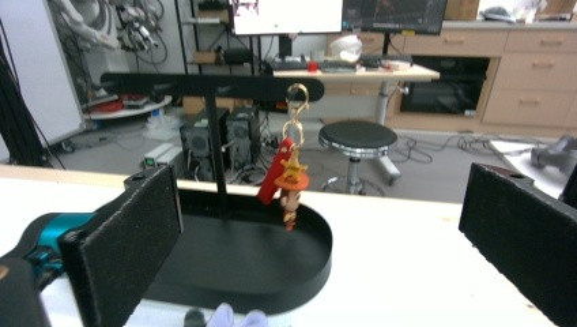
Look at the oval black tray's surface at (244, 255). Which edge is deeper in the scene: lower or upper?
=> upper
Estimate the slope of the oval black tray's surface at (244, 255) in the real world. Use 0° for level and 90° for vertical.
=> 1°
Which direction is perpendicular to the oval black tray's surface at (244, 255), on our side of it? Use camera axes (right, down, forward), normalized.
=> x=0.00, y=-0.89, z=-0.46
